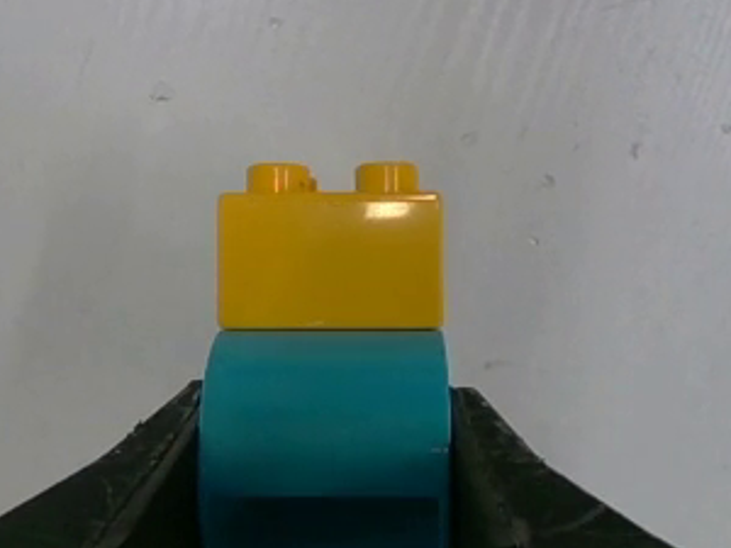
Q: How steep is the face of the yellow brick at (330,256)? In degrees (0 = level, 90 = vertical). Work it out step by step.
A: Normal (right, down, forward): [-0.01, 0.03, -1.00]
Up: [0.04, 0.22, -0.97]
Result: 12 deg
